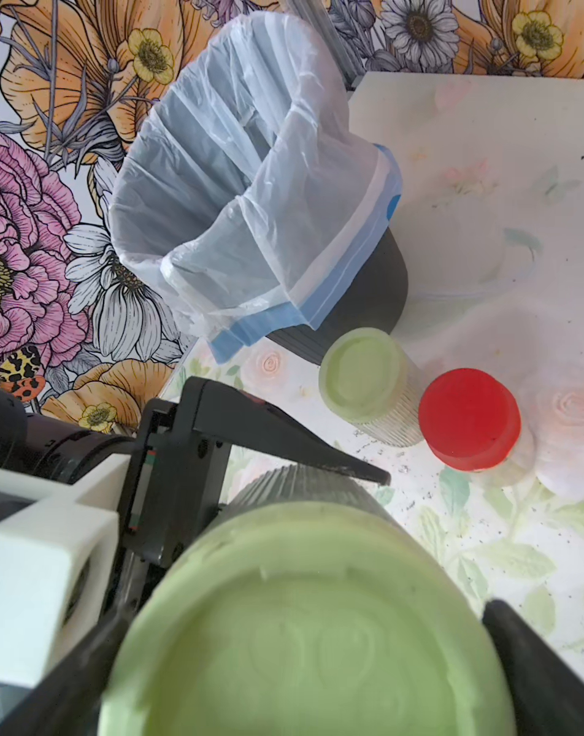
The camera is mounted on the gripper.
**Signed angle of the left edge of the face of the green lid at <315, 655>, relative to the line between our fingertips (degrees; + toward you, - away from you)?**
-3

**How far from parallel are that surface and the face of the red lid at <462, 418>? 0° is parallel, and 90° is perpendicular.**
33°.

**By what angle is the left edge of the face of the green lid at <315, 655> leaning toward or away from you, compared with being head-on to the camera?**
3° away from me.

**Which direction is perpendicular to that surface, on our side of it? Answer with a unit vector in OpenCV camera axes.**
x=-0.09, y=0.00, z=-1.00

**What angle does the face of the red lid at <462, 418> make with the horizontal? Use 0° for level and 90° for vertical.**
4°.

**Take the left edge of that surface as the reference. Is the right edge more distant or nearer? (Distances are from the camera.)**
Nearer.

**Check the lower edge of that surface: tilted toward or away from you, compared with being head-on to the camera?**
Toward me.

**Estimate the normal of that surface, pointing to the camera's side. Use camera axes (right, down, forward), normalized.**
x=-0.54, y=-0.28, z=-0.79

